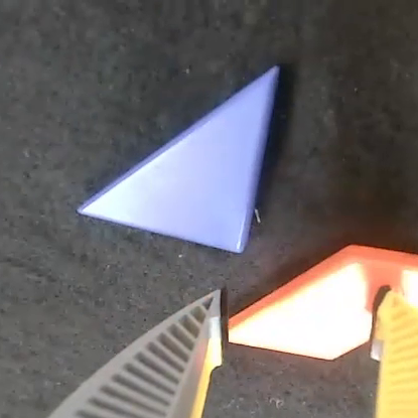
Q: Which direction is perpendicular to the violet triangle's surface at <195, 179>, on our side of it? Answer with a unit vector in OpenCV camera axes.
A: [-0.30, 0.34, -0.89]
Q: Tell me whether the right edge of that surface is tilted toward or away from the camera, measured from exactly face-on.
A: toward
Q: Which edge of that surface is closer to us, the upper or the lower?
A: upper
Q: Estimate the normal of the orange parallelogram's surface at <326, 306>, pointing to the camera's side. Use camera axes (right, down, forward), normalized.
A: [-0.21, 0.44, -0.87]
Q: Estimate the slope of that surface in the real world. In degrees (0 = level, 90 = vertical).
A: 8°
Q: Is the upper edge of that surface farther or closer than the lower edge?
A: closer
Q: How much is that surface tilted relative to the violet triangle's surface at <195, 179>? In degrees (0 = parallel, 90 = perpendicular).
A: 8°
